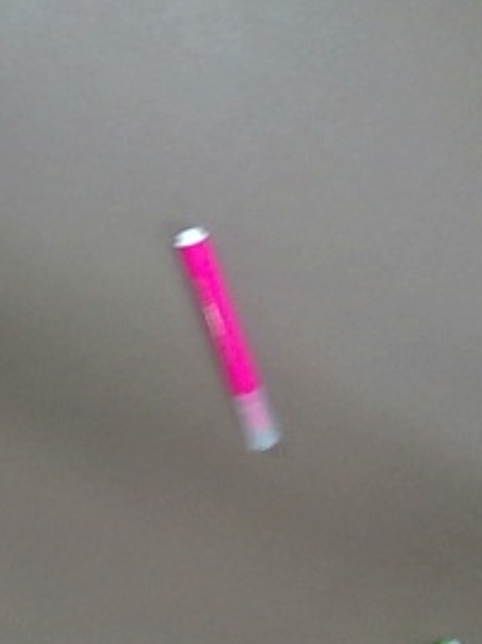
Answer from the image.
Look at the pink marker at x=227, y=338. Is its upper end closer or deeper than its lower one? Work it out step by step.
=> Ends: upper x=188, y=228; lower x=267, y=449
Axis, lower to upper (right, down, forward): (-0.31, -0.89, -0.34)
Result: Closer
